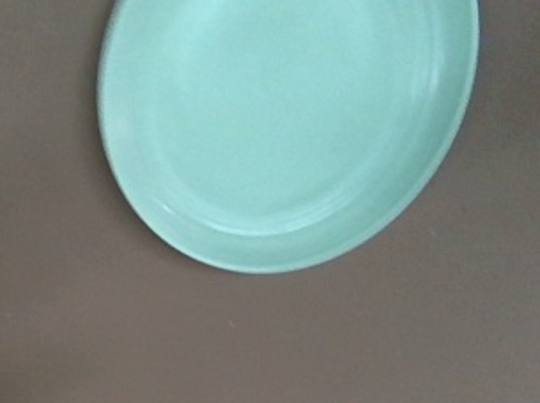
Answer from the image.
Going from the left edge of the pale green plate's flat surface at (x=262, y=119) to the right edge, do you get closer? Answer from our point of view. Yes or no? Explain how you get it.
Normal (right, down, forward): x=0.28, y=0.22, z=-0.94
Result: no
